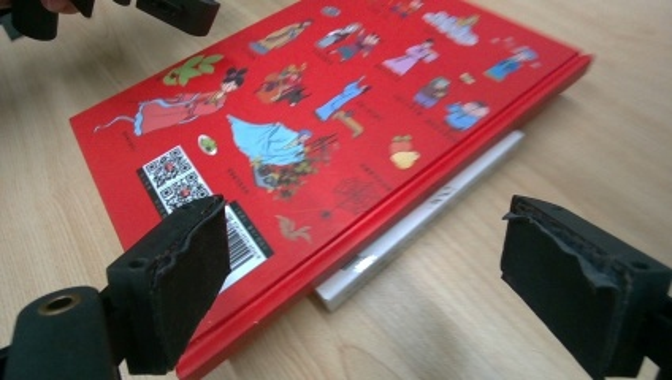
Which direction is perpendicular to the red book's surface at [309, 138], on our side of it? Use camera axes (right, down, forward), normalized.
(-0.10, -0.53, -0.84)
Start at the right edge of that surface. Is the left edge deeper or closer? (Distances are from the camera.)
deeper
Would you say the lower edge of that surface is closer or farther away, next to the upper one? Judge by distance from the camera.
closer
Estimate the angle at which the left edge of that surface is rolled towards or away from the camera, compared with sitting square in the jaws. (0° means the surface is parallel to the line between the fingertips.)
away by 6°
